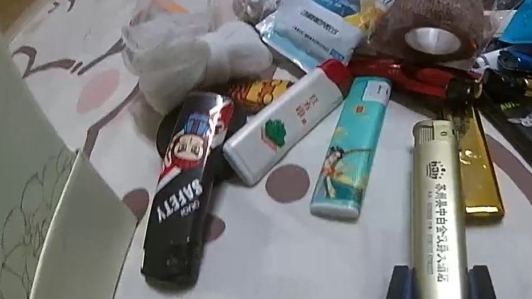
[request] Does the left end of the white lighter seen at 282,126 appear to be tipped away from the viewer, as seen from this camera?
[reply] Nope
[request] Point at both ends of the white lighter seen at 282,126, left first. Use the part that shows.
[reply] 235,175 and 332,80
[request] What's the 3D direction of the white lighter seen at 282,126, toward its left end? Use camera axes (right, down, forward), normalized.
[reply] x=-0.66, y=0.66, z=-0.36
